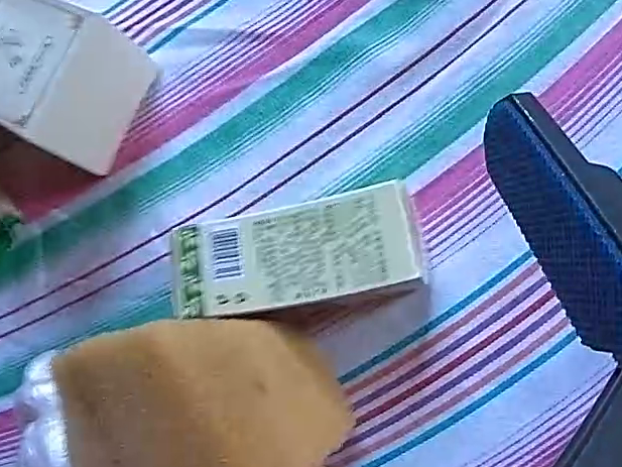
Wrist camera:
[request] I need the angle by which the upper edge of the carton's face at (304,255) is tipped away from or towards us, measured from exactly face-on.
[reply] Away by 7°.
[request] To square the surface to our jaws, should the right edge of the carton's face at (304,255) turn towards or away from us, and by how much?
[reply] Turn it away from us by 22°.
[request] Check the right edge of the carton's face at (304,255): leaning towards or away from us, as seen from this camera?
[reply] Towards.
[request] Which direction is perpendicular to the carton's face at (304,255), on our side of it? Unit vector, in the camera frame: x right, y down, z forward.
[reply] (-0.25, -0.15, -0.96)
